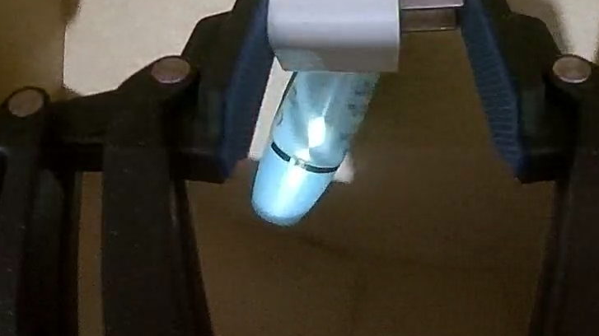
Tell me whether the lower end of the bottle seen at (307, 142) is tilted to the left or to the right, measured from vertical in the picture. left
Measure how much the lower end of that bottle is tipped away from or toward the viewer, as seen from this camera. 30 degrees away
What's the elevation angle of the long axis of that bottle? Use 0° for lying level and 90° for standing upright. 0 degrees
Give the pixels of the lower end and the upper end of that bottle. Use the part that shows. (271, 222) and (343, 60)
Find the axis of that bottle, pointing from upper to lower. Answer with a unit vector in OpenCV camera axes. [-0.33, 0.78, 0.53]
